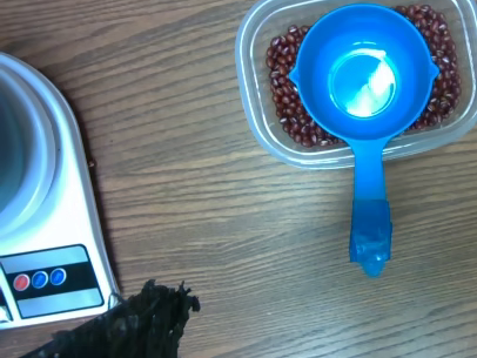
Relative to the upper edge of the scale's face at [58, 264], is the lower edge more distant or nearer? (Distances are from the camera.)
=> More distant
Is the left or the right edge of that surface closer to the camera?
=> Right
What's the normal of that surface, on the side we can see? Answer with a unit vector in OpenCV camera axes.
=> (-0.27, 0.21, -0.94)
